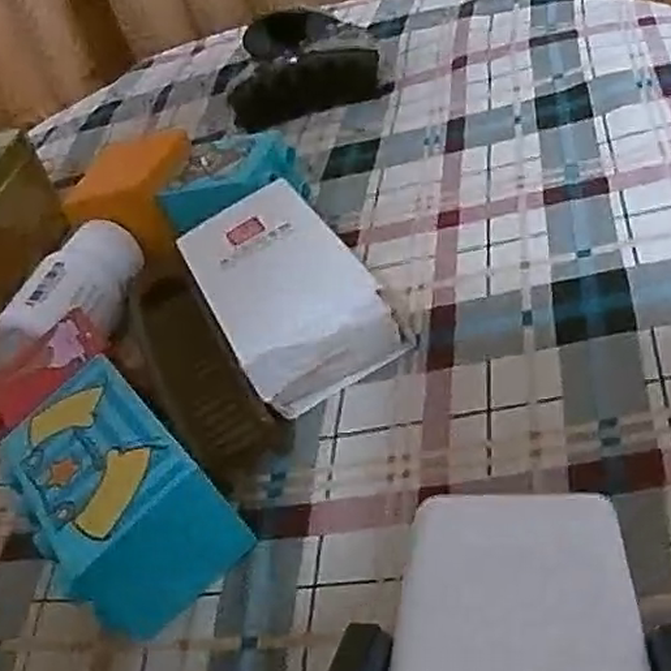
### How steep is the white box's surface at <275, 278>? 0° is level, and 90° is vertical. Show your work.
Normal (right, down, forward): (-0.34, -0.69, -0.63)
Up: (-0.37, -0.71, -0.60)
Result: 3 deg

